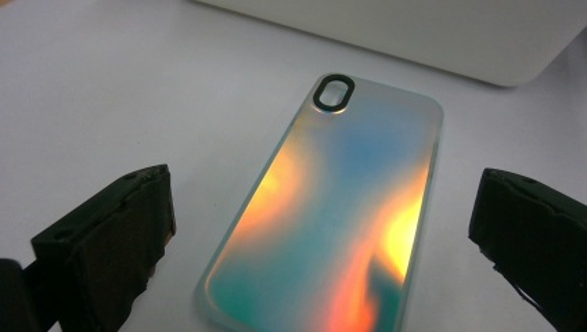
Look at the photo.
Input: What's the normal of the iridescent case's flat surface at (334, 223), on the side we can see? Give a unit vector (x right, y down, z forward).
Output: (0.03, -0.55, -0.83)
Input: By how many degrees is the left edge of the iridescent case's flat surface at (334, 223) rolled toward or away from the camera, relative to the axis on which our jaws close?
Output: Toward the camera by 2°.
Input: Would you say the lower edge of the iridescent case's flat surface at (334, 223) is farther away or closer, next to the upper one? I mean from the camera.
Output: Closer.
